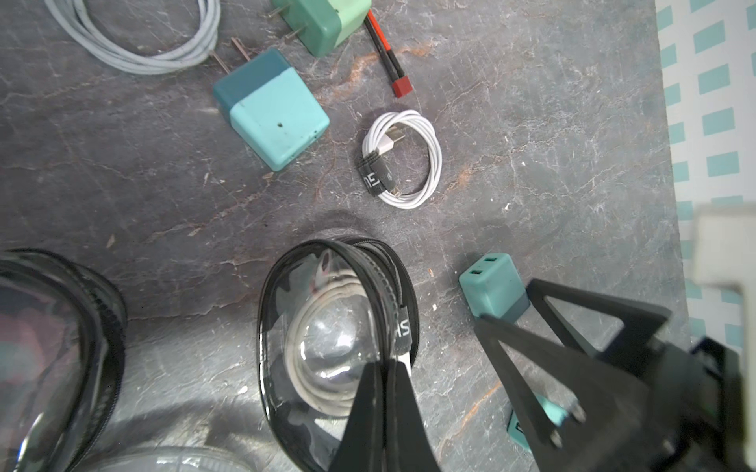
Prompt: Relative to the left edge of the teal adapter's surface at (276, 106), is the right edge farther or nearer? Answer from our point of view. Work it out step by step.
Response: Normal (right, down, forward): x=0.45, y=0.00, z=-0.89
Result: farther

